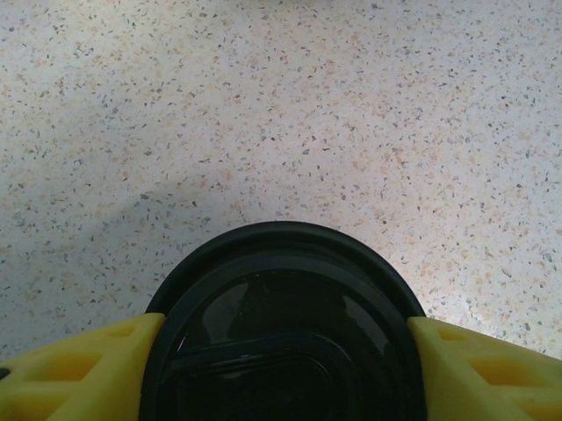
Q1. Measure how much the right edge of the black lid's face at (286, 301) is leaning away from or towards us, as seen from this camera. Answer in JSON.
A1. {"direction": "none", "degrees": 0}

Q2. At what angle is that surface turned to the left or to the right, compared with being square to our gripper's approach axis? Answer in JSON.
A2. {"direction": "right", "degrees": 1}

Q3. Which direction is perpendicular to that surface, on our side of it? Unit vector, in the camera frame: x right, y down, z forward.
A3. [-0.01, -0.07, -1.00]

